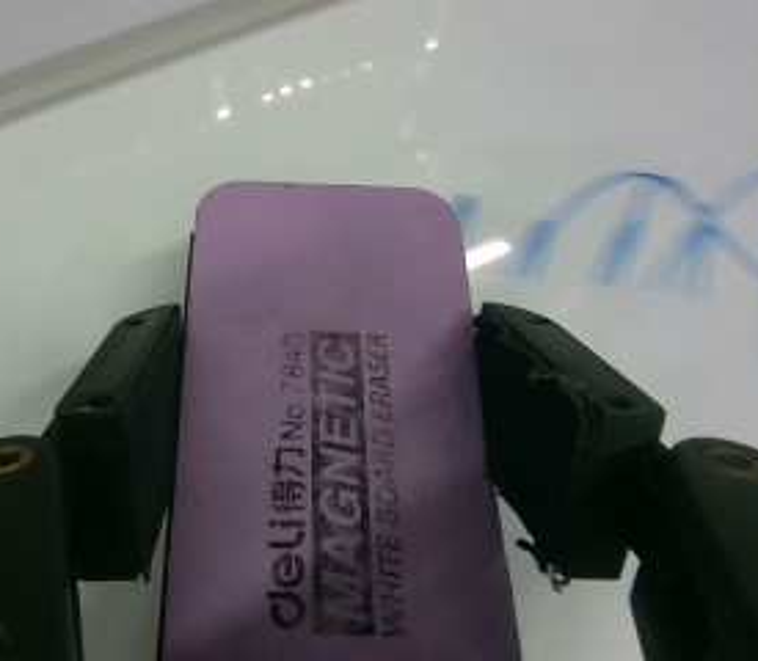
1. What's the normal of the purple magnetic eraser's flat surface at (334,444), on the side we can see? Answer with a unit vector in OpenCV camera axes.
[0.20, -0.43, -0.88]
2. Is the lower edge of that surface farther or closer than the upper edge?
closer
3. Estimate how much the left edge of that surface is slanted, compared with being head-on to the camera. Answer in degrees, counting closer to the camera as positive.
8
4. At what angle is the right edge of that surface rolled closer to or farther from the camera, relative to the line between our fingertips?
3° farther
